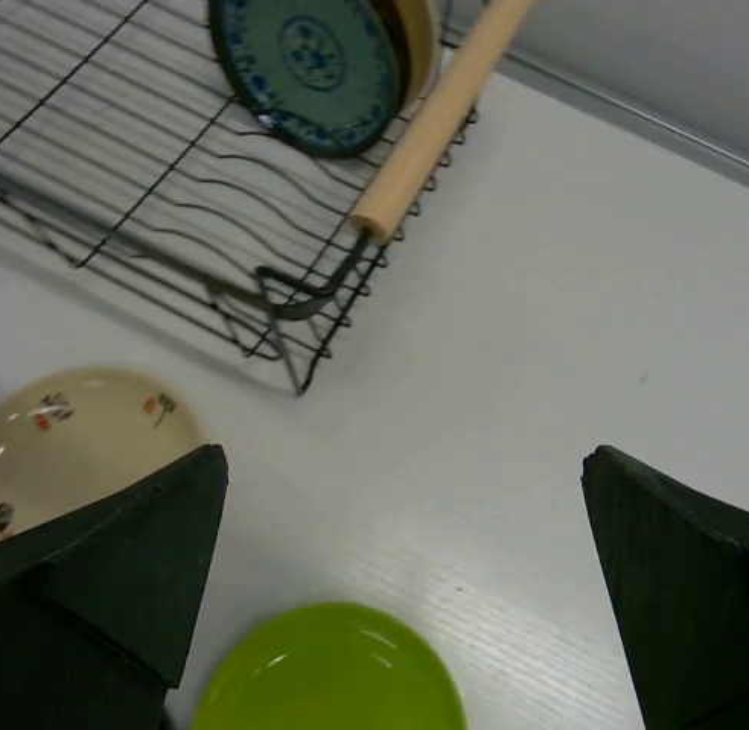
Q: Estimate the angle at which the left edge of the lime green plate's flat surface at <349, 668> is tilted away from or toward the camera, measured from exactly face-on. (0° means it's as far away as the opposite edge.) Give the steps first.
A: Normal (right, down, forward): (0.01, -0.26, -0.97)
Result: 2 degrees away from the camera.
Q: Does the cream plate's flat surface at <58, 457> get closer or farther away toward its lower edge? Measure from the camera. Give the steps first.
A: Normal (right, down, forward): (0.06, -0.36, -0.93)
Result: Closer.
